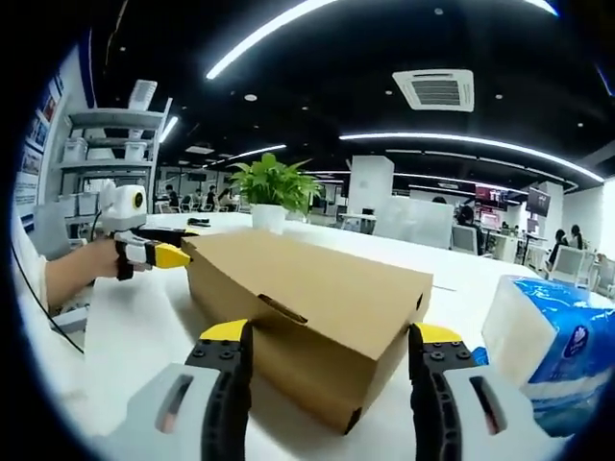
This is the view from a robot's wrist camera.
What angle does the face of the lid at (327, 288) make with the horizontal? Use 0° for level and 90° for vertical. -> 4 degrees
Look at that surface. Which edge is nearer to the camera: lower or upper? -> the lower edge
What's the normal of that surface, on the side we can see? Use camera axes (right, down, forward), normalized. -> [0.03, -0.98, -0.19]
